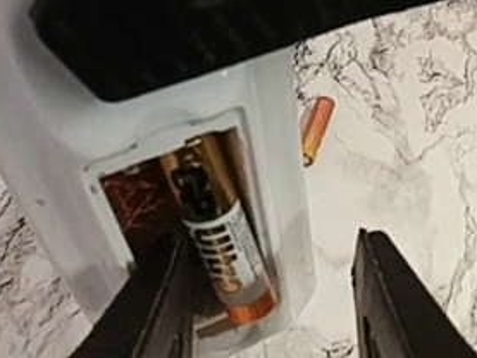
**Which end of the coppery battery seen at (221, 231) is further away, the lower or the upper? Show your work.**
Ends: lower (258, 320); upper (185, 141)
Axis, upper to lower (right, down, forward): [0.23, 0.71, 0.67]
Result: the lower end

